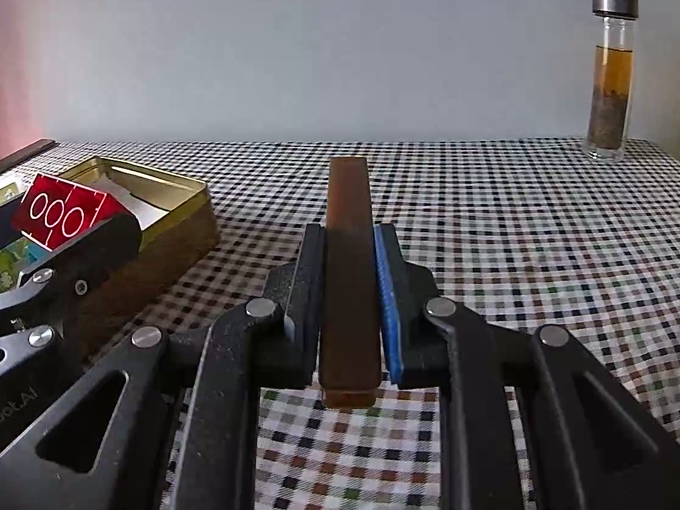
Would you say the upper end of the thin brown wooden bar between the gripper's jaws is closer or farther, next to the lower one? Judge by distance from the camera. farther
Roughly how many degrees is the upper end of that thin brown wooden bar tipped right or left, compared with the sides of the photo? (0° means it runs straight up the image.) left by 1°
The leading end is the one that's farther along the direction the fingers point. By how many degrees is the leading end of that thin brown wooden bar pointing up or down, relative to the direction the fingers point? up by 21°
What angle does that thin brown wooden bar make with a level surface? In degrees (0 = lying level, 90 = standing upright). 16°
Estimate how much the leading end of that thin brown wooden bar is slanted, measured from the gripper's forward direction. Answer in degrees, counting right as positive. 0
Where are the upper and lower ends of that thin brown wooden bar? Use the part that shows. <348, 157> and <350, 408>
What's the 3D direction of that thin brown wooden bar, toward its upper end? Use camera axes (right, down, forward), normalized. [0.01, -0.80, 0.59]
